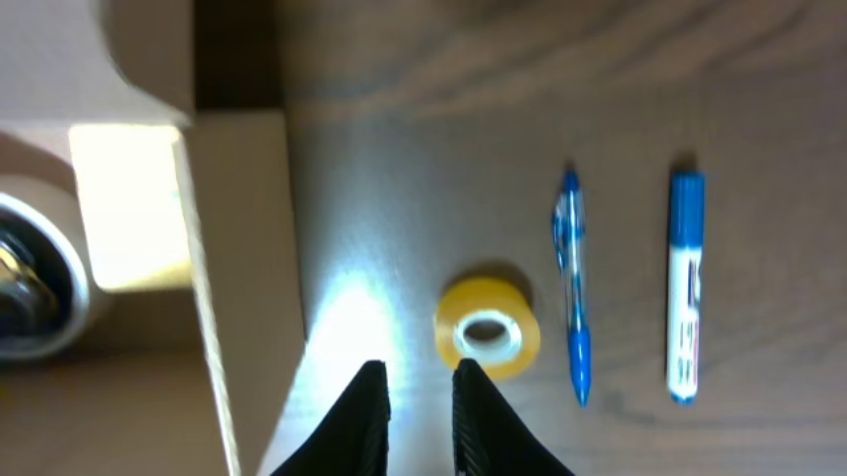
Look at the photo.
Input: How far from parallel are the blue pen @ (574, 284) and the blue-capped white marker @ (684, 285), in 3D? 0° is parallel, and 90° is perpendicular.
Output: 1 deg
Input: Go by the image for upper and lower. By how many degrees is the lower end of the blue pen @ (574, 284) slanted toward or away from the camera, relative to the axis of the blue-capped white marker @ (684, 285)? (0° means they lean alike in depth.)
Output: 0 deg
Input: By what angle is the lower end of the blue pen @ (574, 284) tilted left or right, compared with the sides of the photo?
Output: 5 deg right
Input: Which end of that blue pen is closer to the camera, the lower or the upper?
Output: Upper
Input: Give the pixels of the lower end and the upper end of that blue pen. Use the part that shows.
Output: (583, 405) and (564, 171)
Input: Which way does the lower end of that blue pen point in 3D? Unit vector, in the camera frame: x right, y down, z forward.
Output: (0.18, 0.93, 0.31)
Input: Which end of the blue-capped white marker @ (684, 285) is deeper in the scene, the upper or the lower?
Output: Lower
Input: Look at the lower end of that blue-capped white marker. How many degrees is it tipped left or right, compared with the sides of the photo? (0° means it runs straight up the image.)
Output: 2 deg left
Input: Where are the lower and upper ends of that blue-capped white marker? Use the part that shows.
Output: (679, 403) and (688, 172)
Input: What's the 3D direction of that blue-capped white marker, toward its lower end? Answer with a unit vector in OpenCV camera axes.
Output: (0.16, 0.93, 0.32)
